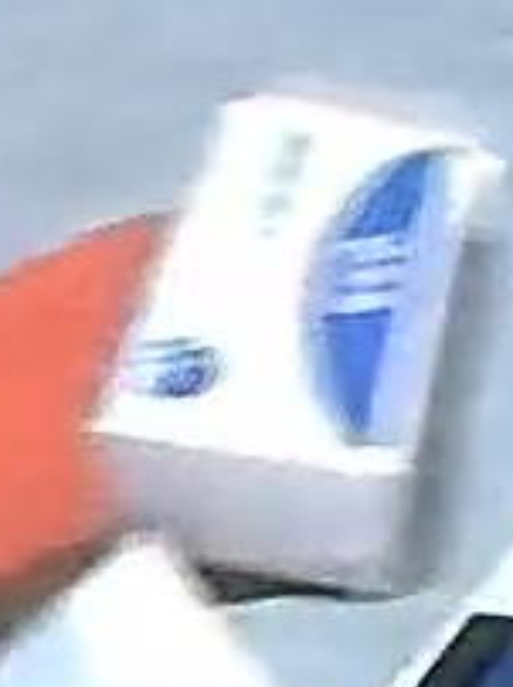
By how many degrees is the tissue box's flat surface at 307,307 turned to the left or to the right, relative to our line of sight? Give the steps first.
Normal (right, down, forward): (0.02, -0.76, -0.65)
Result: Right by 3 deg

